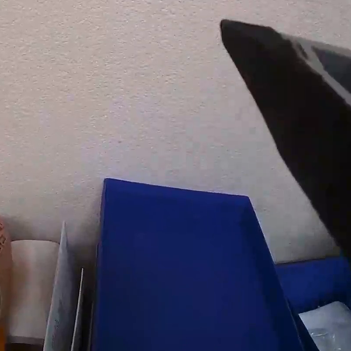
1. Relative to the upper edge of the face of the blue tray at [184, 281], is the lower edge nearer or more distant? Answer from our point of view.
Nearer.
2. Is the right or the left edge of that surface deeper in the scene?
Right.
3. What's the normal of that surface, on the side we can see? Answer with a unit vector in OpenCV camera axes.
(0.23, -0.75, -0.62)
